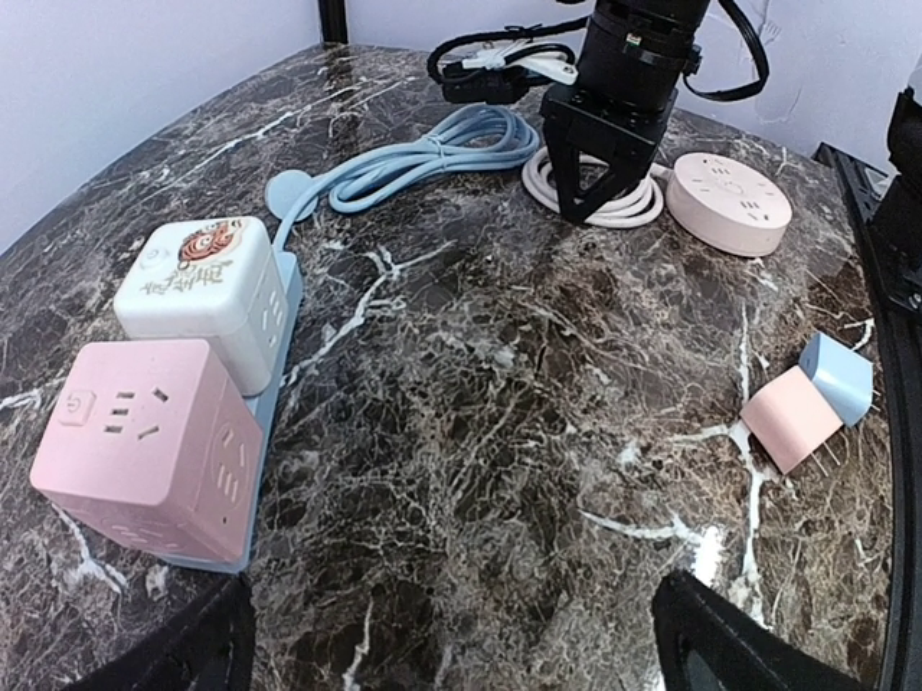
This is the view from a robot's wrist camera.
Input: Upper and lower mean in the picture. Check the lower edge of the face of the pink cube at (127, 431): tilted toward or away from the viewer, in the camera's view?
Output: Toward.
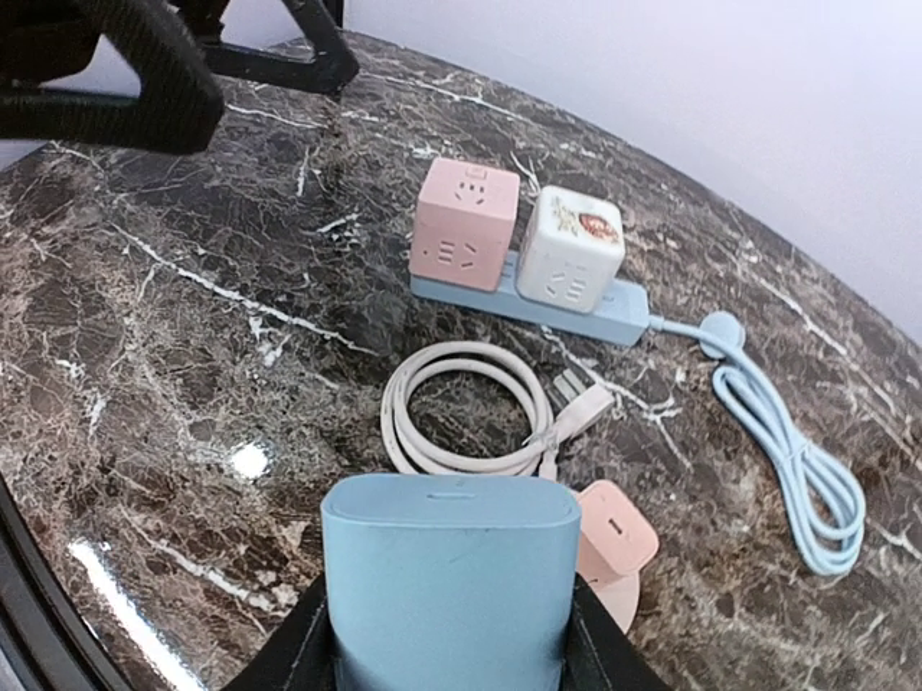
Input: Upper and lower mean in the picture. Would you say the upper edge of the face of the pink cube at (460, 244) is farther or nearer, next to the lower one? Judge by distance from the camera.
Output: Nearer.
